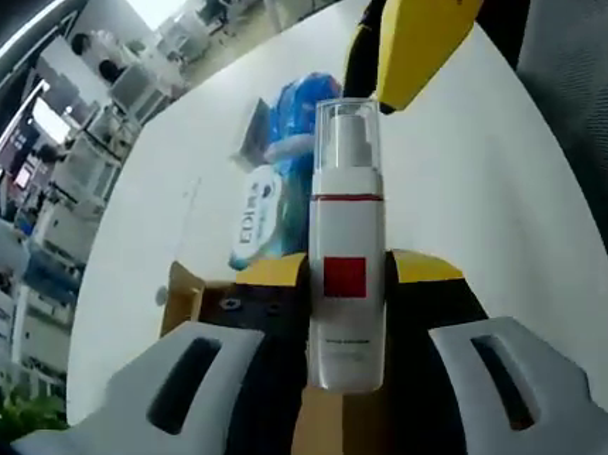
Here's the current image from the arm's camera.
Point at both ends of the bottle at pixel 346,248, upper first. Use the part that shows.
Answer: 347,99 and 343,393
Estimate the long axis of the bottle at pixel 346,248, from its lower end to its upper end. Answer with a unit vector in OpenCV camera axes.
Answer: [0.04, -1.00, 0.06]
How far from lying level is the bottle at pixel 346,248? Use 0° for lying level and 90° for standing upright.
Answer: 18 degrees
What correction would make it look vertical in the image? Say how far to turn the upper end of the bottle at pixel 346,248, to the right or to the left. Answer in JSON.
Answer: {"turn": "left", "degrees": 1}
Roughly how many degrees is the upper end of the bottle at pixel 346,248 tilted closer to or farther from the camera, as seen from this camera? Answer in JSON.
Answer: {"direction": "none", "degrees": 0}
